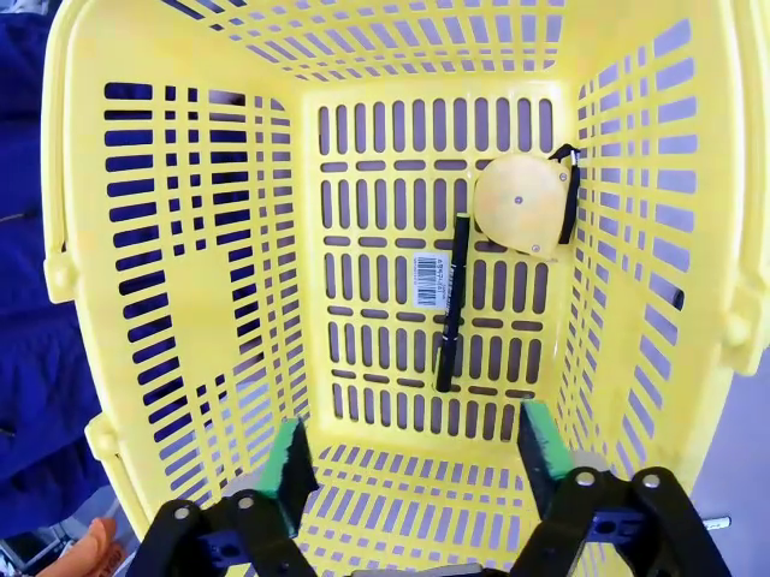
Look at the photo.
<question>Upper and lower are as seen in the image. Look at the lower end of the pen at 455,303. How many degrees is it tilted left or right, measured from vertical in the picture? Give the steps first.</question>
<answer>Ends: lower 443,392; upper 464,213
Result: 7 degrees left</answer>
